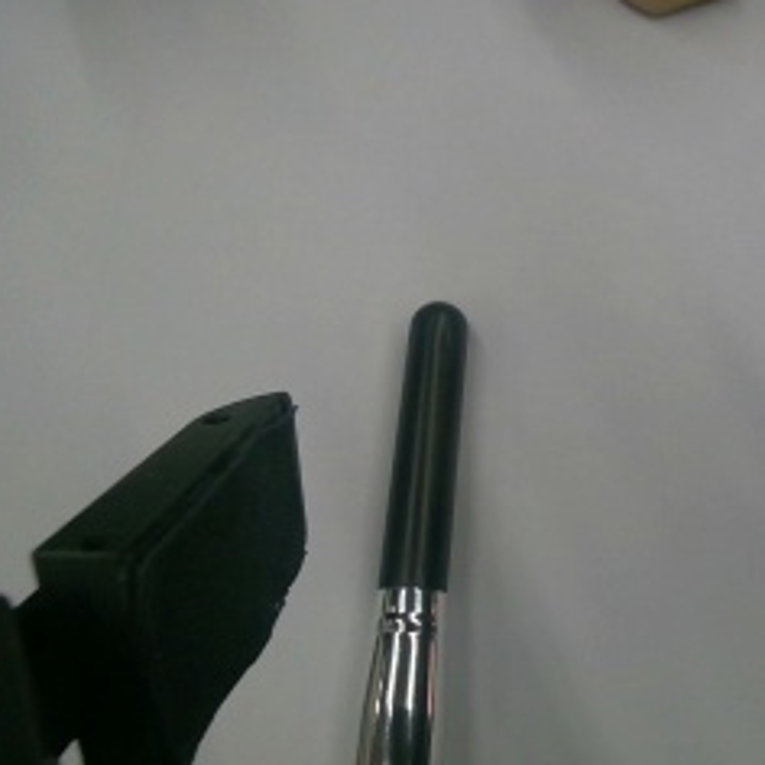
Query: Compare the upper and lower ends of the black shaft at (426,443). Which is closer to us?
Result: Lower.
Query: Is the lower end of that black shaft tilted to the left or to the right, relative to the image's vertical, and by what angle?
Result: Left by 5°.
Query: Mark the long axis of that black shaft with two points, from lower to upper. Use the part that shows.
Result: (413,589) and (440,303)
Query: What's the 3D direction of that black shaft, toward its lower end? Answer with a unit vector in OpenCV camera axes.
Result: [-0.11, 0.91, -0.39]
